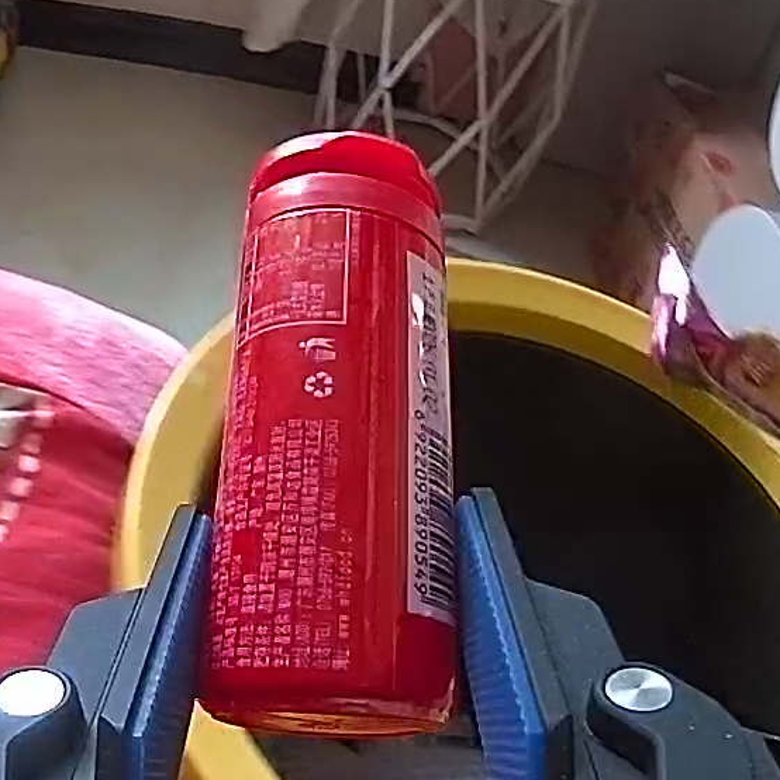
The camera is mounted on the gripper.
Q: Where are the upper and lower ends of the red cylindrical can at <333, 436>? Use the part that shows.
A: <333, 131> and <333, 740>
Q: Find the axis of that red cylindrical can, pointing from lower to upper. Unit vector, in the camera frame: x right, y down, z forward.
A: x=-0.03, y=-0.90, z=0.43
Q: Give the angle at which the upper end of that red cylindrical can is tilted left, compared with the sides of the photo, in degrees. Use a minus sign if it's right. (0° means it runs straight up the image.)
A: 0
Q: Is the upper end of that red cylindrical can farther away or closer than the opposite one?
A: Farther away.
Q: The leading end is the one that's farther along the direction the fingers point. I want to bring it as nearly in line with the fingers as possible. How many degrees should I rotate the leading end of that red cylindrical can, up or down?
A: Turn it 45° down.
